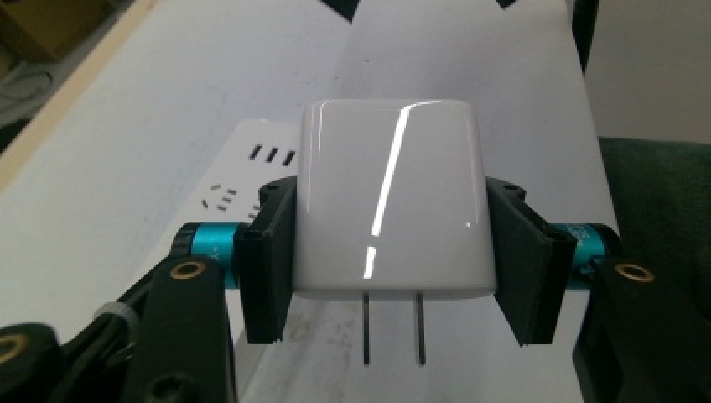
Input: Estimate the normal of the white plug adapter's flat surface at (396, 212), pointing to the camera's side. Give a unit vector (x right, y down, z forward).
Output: x=-0.07, y=-0.23, z=-0.97
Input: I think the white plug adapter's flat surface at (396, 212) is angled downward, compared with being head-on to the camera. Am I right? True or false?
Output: False
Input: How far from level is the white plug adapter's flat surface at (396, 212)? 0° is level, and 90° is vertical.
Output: 22 degrees
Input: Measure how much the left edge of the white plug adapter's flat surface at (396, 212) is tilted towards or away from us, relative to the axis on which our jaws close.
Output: 4 degrees away
